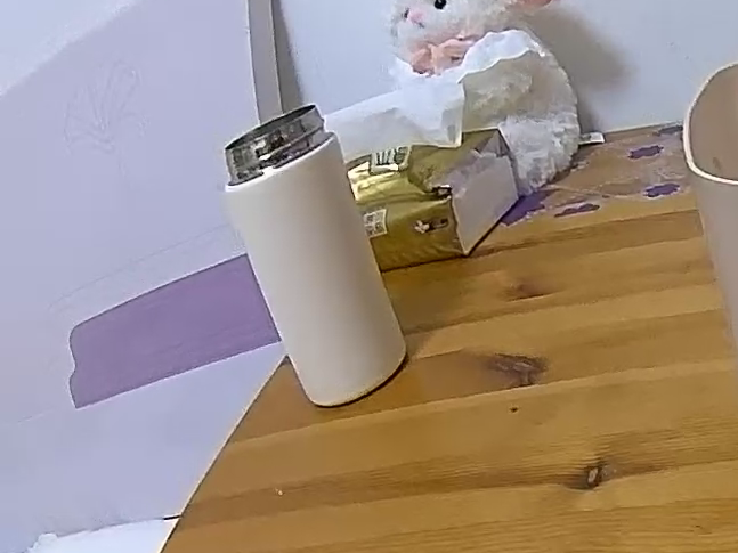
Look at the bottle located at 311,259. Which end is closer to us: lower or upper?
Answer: the upper end
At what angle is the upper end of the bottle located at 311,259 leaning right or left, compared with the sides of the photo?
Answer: 21° left
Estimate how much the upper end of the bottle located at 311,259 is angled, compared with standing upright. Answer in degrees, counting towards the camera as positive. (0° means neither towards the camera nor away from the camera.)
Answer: 1
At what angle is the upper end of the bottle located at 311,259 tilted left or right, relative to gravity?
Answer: 0°
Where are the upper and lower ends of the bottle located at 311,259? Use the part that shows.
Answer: 264,123 and 367,393
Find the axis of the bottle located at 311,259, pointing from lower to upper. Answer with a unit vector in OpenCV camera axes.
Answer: x=-0.37, y=-0.86, z=-0.34
